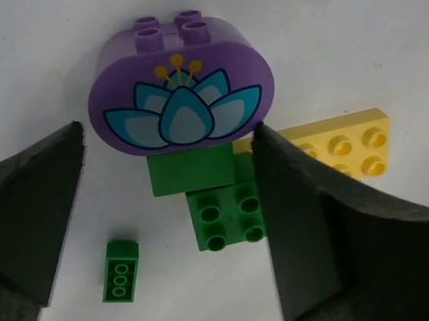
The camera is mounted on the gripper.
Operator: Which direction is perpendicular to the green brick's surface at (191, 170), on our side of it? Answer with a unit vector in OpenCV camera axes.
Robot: (0.18, 0.53, -0.83)
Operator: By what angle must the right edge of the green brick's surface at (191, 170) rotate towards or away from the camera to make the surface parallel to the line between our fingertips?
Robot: turn it 7° towards the camera
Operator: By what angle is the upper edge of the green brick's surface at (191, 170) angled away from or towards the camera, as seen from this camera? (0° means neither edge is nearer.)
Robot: 34° towards the camera
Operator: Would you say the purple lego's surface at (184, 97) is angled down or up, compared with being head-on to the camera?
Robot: down
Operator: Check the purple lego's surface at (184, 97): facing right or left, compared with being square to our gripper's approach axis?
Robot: right
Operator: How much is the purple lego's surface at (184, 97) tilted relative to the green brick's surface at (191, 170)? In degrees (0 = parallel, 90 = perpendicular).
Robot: 2°
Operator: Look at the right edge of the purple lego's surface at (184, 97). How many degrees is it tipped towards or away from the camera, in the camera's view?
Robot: 8° away from the camera
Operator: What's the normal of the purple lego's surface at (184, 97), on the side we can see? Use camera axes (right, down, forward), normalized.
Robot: (0.19, 0.56, -0.80)
